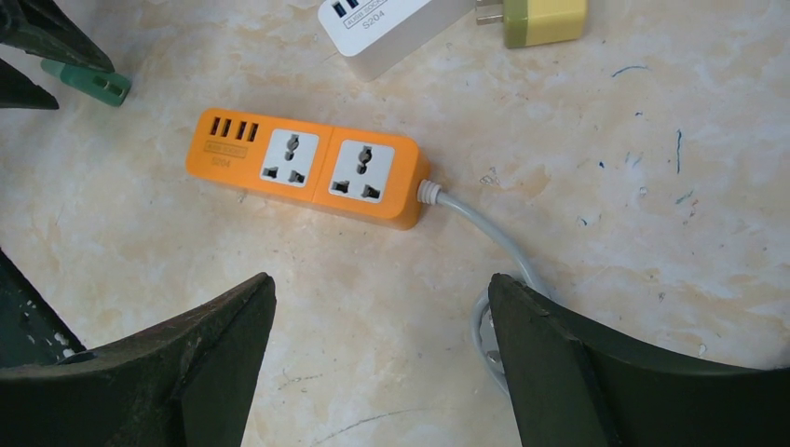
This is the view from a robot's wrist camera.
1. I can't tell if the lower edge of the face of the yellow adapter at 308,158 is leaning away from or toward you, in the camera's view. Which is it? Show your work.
Normal (right, down, forward): x=-0.27, y=-0.18, z=-0.94
Result: Toward
